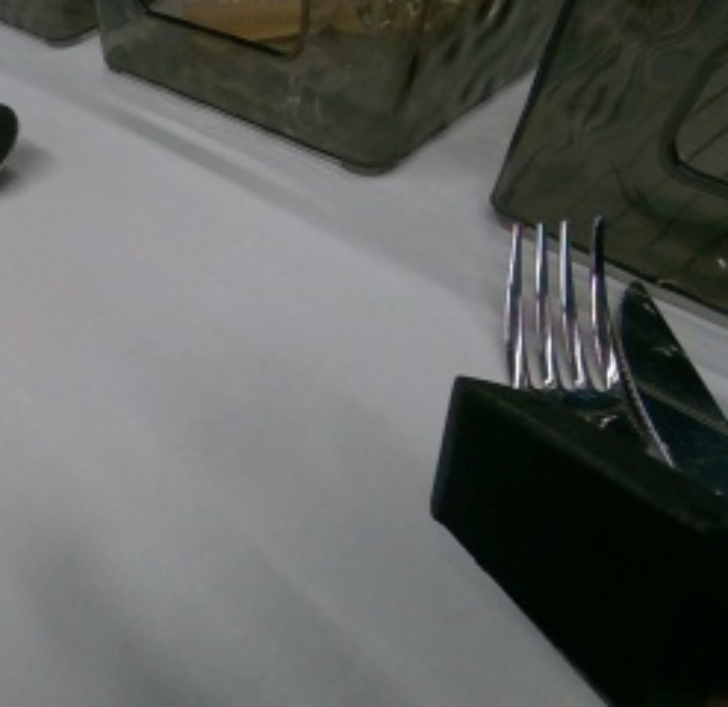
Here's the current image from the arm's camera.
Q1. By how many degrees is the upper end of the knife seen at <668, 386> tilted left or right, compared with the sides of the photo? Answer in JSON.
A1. {"direction": "left", "degrees": 25}

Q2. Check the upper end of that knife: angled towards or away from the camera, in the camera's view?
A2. away

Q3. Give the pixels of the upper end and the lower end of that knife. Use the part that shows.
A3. <623, 287> and <720, 494>

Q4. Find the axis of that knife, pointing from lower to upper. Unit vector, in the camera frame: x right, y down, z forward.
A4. (-0.05, -0.75, 0.66)

